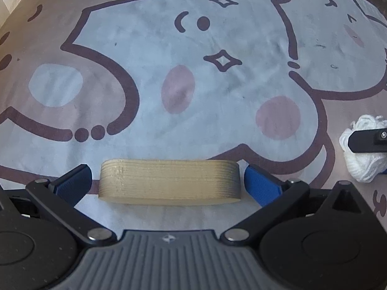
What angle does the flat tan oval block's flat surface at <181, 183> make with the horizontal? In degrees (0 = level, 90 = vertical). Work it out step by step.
Normal (right, down, forward): x=0.08, y=-0.28, z=-0.96
Up: x=0.12, y=-0.32, z=-0.94
Result: 3°

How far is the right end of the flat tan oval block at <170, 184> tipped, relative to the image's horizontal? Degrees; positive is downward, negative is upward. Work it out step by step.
Ends: right <242, 183>; left <99, 180>
Result: 1

